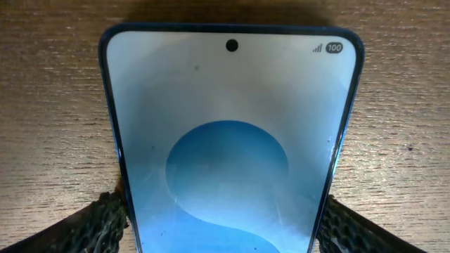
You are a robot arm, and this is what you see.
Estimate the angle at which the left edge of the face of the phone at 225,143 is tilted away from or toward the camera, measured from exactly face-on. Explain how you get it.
Normal (right, down, forward): x=0.00, y=0.40, z=-0.92
Result: 0°

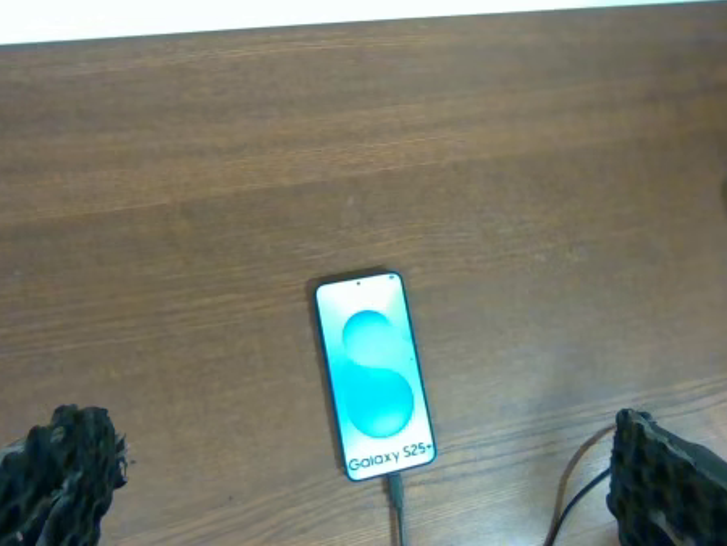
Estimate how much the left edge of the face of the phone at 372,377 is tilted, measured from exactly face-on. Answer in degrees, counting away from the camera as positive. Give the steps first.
Normal (right, down, forward): x=0.18, y=-0.15, z=-0.97
Result: -12

